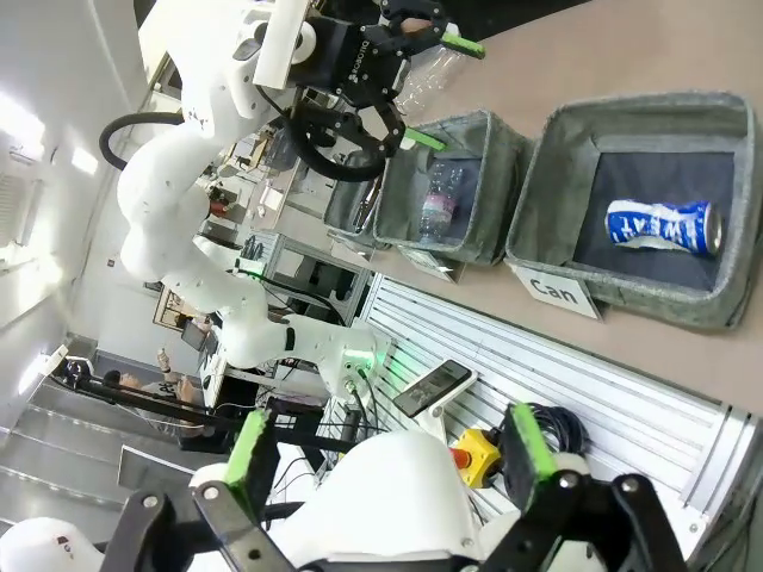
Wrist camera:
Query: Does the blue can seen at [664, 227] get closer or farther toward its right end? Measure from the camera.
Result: Closer.
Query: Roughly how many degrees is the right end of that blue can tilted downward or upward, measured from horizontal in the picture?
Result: Downward by 3°.
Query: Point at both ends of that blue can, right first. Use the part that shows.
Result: [722, 230] and [606, 224]
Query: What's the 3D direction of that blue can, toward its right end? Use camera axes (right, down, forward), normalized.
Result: (0.50, 0.11, -0.86)
